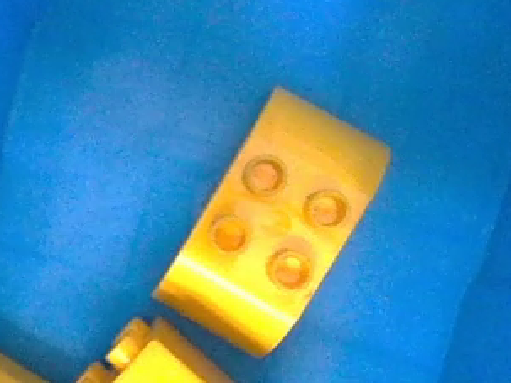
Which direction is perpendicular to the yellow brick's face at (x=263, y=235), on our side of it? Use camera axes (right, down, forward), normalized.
x=0.10, y=-0.05, z=-0.99
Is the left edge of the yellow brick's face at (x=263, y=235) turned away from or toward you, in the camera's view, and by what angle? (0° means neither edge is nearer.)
toward by 6°
